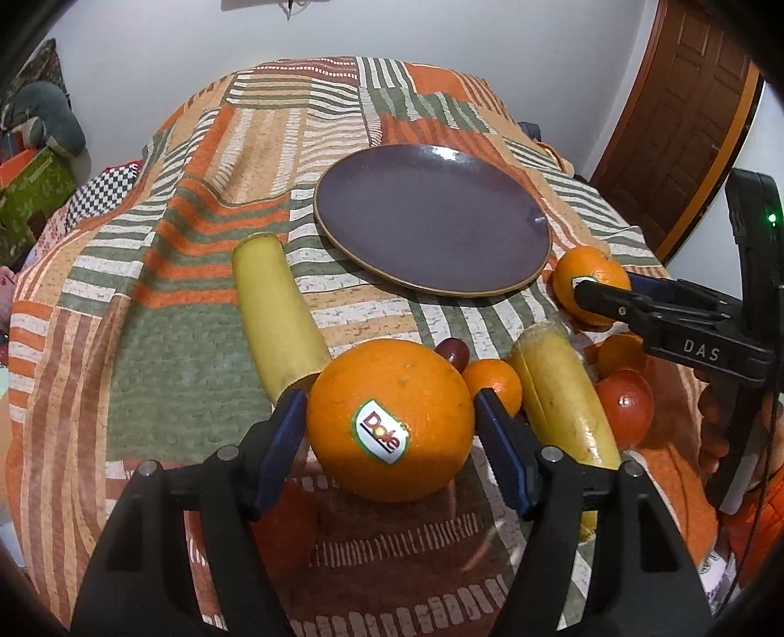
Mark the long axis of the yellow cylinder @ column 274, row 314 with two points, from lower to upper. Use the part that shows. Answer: column 304, row 392 and column 249, row 235
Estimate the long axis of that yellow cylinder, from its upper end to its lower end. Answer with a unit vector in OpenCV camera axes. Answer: x=0.49, y=0.73, z=-0.48
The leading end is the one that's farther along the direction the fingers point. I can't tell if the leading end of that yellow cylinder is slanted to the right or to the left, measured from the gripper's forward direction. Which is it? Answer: left
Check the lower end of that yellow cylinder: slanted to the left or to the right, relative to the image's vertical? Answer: right
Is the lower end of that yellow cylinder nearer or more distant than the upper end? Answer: nearer
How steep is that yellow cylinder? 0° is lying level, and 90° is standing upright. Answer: 0°
